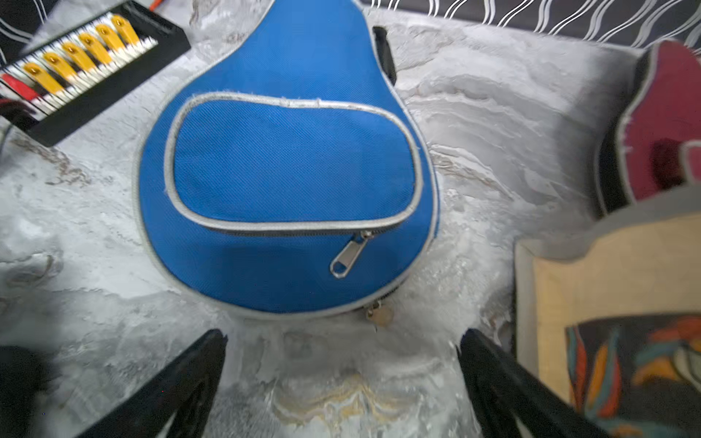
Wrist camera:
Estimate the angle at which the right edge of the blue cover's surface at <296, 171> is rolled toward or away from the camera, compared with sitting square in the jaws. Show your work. Normal (right, down, forward): x=0.15, y=-0.29, z=-0.94
Line between the fingertips: x=1.00, y=0.00, z=0.02
Result: 8 degrees away
